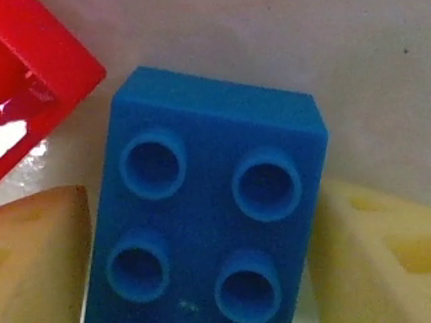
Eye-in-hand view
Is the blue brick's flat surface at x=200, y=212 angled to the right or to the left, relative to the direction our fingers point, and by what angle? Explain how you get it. Normal (right, down, forward): (0.02, 0.36, -0.93)
Fingers: (-0.05, -0.67, 0.75)
Result: 2° to the left
